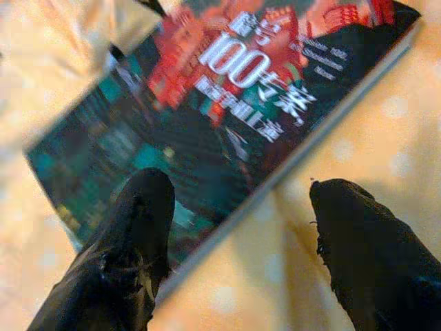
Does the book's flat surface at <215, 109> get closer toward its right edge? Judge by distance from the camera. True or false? true
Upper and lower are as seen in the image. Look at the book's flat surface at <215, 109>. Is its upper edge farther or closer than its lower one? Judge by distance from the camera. farther
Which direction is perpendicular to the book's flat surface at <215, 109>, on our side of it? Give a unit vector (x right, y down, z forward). x=-0.37, y=-0.32, z=-0.87
